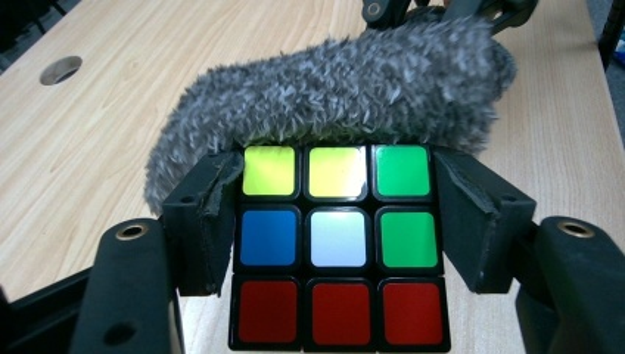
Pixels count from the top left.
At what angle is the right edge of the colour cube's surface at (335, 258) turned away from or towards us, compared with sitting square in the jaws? Towards us by 2 deg
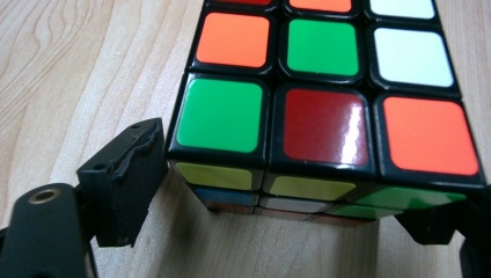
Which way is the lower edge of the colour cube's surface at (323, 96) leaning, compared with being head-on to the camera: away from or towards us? Towards us
